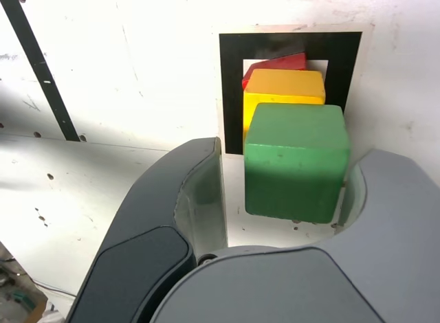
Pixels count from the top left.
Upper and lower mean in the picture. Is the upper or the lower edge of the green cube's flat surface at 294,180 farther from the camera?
The lower edge

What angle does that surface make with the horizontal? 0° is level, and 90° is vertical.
4 degrees

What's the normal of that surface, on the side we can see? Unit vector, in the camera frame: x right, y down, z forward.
x=-0.27, y=0.51, z=-0.82

